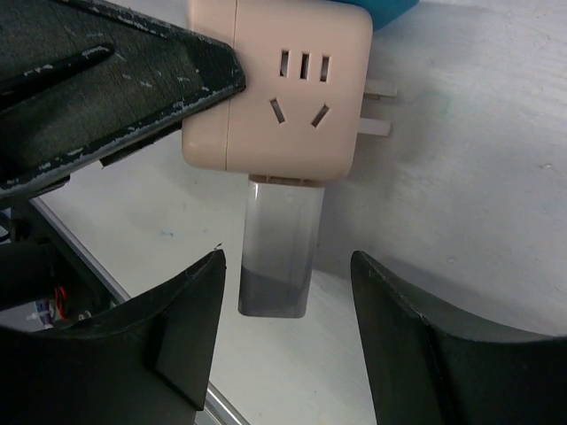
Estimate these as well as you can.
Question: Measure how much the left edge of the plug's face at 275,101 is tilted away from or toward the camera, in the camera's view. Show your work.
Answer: Normal (right, down, forward): (0.11, 0.23, -0.97)
Result: 5° toward the camera

